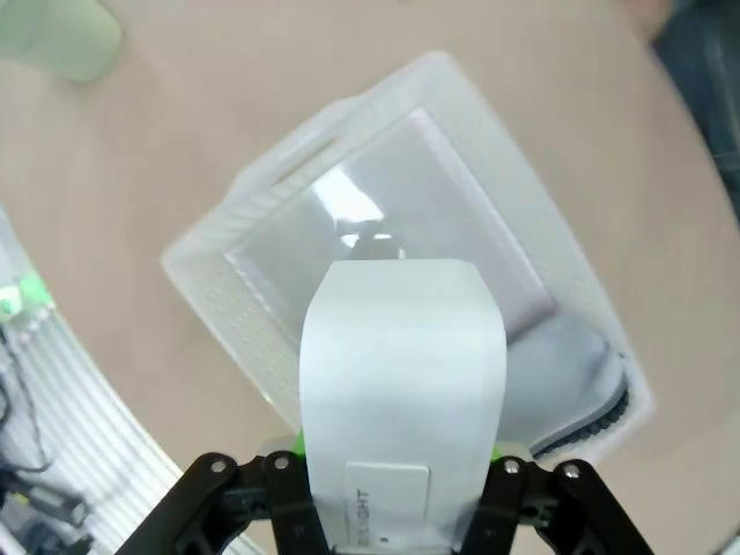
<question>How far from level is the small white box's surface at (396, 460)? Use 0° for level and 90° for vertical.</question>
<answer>8 degrees</answer>
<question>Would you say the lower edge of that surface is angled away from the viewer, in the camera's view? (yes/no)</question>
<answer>yes</answer>
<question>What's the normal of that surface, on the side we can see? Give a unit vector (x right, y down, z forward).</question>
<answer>x=-0.08, y=0.21, z=-0.97</answer>
